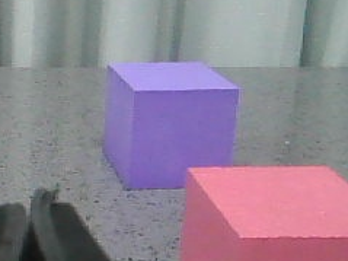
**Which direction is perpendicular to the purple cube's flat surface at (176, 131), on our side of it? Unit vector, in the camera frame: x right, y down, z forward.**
x=0.32, y=0.32, z=-0.89

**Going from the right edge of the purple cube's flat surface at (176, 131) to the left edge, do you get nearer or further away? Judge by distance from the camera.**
nearer

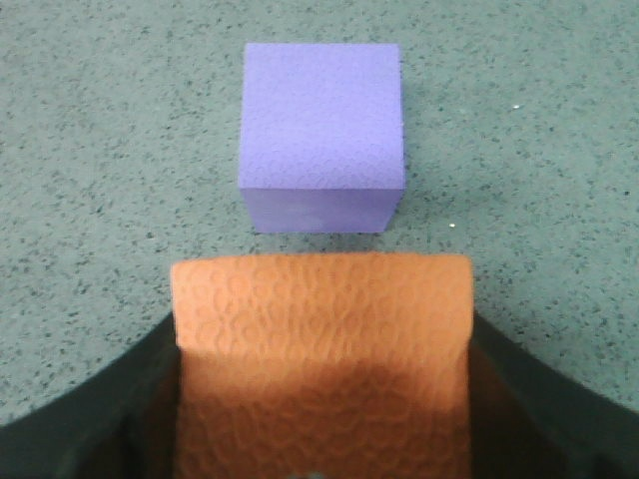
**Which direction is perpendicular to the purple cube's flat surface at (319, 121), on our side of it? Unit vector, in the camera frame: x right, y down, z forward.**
x=-0.01, y=-0.25, z=-0.97

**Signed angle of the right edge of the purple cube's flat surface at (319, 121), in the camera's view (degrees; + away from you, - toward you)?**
0

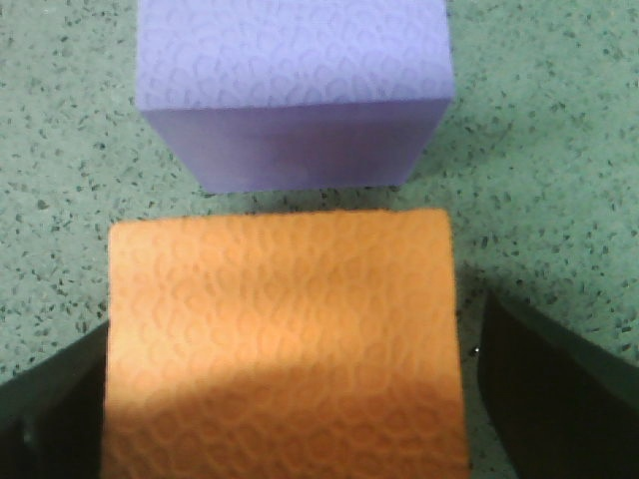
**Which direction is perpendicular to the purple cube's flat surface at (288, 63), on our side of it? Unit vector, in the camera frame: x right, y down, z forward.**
x=-0.02, y=-0.15, z=-0.99

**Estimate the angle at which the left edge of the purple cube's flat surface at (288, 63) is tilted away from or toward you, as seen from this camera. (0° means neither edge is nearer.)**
5° away from me

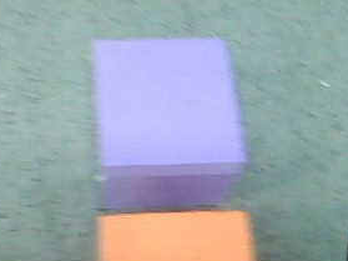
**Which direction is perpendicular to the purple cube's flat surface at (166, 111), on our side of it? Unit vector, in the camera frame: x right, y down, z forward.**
x=0.11, y=-0.40, z=-0.91

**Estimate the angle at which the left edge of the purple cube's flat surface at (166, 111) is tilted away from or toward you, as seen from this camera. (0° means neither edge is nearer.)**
6° toward me

